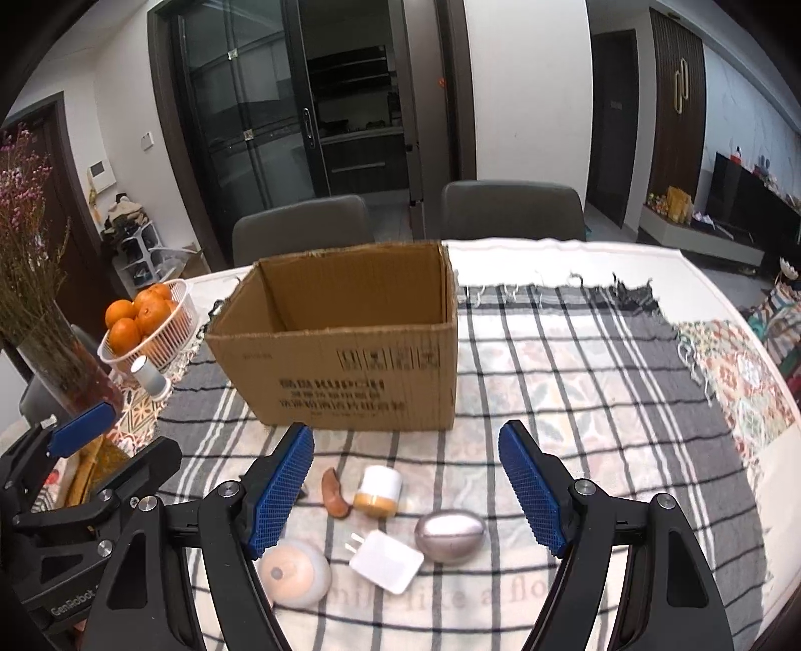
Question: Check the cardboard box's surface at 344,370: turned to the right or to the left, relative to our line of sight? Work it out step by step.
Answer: Normal (right, down, forward): (-0.07, 0.66, -0.75)
Result: left

